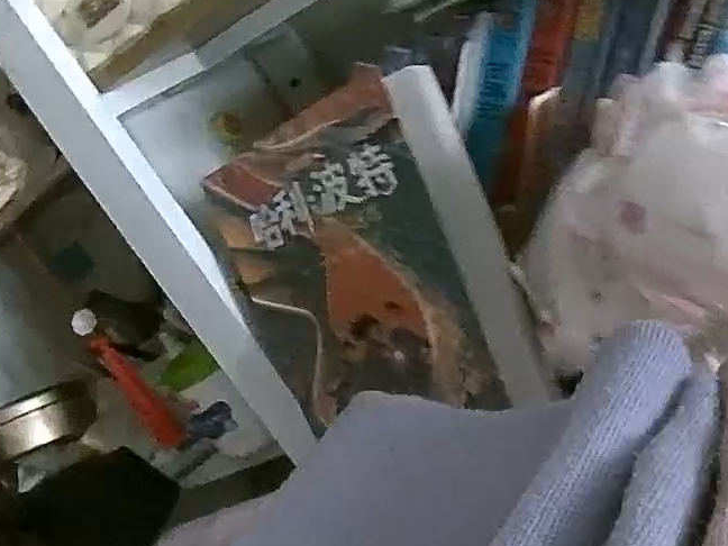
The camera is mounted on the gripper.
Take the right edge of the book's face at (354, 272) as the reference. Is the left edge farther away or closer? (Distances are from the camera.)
farther away

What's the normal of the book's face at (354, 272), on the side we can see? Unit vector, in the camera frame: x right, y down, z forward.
x=-0.62, y=0.27, z=-0.73

